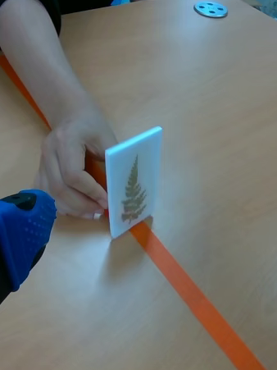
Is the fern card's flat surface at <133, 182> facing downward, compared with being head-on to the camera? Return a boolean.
True
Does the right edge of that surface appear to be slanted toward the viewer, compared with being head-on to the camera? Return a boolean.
False
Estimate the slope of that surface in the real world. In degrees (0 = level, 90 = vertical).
83°.
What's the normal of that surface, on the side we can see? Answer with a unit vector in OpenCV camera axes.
x=0.62, y=0.57, z=-0.54
